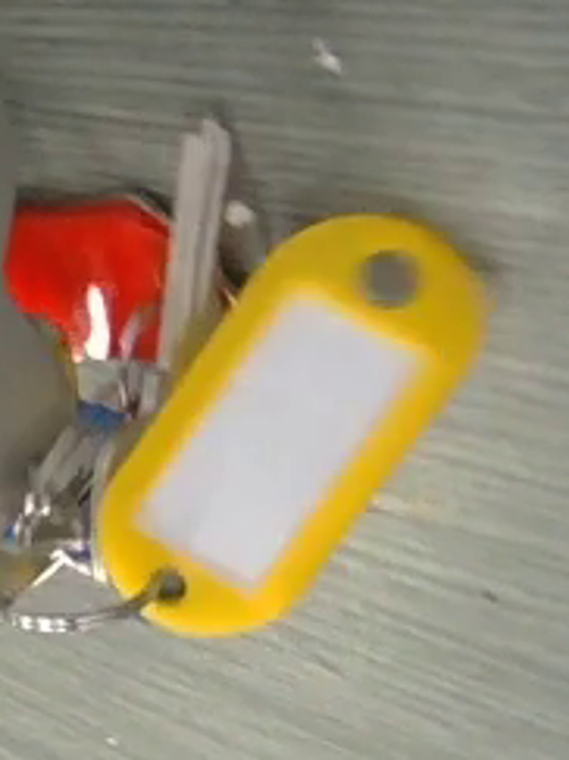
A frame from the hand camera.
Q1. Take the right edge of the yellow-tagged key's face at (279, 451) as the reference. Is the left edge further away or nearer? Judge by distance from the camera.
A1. Nearer.

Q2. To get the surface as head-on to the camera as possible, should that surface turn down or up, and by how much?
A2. Turn it up by 10 deg.

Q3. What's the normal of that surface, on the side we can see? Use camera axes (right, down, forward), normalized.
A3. (0.22, 0.13, -0.97)

